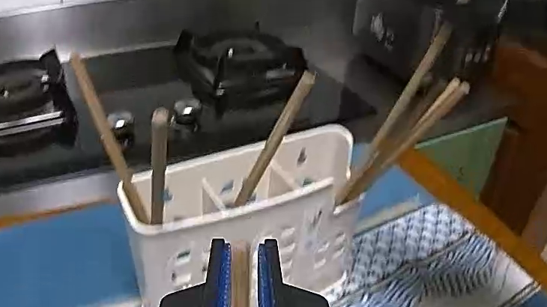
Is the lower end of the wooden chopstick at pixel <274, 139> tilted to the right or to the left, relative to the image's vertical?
Left.
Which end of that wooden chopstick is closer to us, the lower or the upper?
Upper.
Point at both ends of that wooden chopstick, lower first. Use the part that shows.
<237, 207> and <311, 71>
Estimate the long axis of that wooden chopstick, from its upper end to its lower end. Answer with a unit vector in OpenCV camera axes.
[-0.44, 0.79, 0.42]
